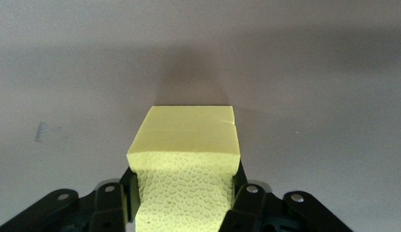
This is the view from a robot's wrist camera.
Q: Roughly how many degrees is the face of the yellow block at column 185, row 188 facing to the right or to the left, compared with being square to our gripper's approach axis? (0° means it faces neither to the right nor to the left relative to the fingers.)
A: To the left by 2°
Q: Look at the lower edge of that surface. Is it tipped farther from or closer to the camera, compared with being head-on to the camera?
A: Farther from the camera
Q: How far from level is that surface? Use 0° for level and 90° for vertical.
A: 7°
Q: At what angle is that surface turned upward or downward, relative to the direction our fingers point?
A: Downward by 6°
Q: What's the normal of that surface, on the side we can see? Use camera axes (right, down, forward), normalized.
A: x=-0.04, y=0.32, z=-0.95
